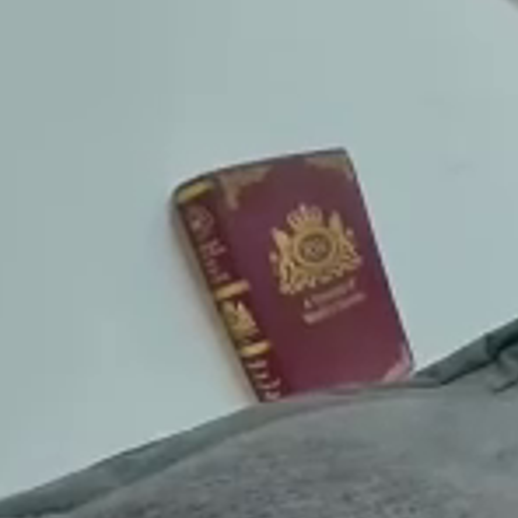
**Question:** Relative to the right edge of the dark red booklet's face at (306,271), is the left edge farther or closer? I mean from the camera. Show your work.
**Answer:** Normal (right, down, forward): (0.55, -0.22, -0.80)
Result: Closer

